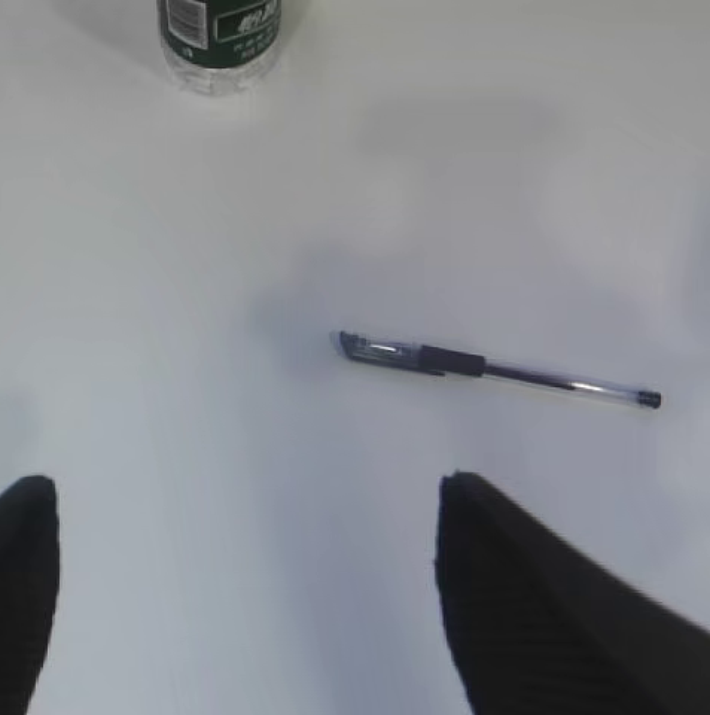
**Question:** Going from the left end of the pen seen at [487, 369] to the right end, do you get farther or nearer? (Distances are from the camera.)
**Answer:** farther

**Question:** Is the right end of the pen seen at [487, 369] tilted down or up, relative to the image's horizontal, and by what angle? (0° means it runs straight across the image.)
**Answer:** down by 10°

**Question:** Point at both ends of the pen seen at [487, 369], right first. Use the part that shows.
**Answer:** [662, 398] and [337, 344]

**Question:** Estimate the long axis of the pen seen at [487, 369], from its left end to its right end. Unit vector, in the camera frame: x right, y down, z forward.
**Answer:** [0.96, 0.16, 0.21]

